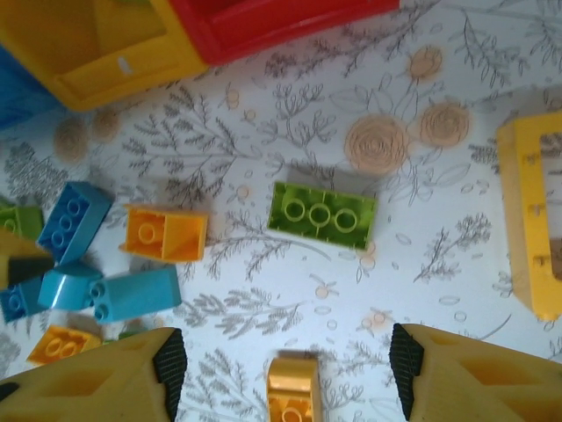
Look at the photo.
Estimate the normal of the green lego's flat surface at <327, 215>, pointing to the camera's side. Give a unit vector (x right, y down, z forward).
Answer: (-0.36, 0.03, -0.93)
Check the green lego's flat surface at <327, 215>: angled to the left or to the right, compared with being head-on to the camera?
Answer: To the left
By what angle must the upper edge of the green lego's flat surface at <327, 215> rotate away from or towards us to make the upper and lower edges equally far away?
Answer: Turn it 3° away from us
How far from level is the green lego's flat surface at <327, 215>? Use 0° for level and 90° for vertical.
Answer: 2°
